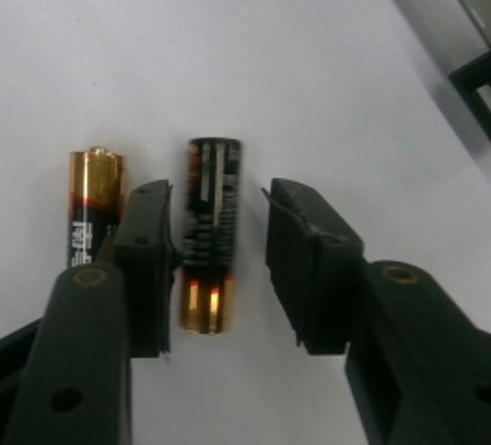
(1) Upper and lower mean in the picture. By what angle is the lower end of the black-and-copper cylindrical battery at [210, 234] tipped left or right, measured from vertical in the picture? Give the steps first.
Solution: Ends: lower [202, 333]; upper [218, 137]
Result: 5 degrees left
